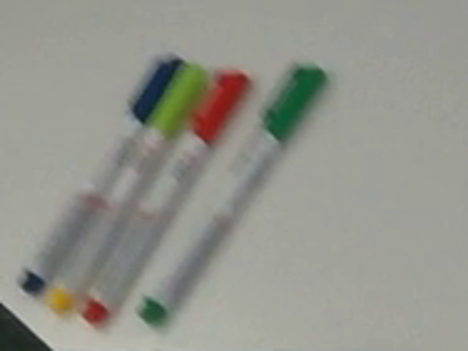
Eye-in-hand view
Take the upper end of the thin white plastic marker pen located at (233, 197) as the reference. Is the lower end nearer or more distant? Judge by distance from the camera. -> Nearer.
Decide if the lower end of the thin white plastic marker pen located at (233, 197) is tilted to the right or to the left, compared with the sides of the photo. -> To the left.
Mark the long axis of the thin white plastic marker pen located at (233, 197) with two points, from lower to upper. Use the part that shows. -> (153, 326) and (315, 65)
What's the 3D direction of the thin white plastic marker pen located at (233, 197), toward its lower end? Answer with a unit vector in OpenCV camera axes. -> (-0.48, 0.79, -0.39)
